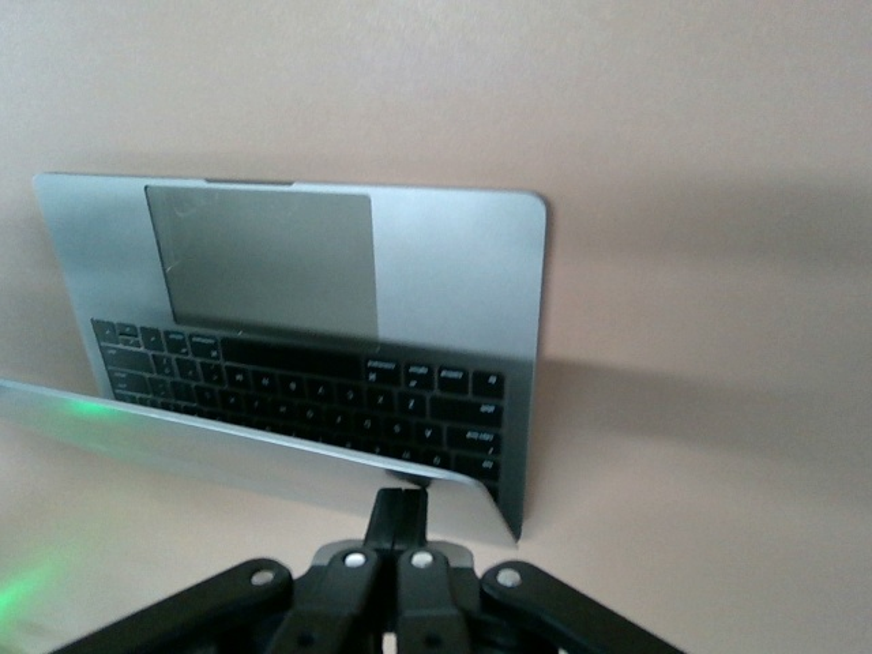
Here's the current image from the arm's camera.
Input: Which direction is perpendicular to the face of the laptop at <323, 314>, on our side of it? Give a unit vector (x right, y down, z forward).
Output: [-0.29, 0.39, -0.88]
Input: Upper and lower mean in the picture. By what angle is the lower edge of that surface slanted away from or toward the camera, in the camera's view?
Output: Away from the camera by 25 deg
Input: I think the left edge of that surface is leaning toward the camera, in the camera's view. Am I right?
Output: Nope
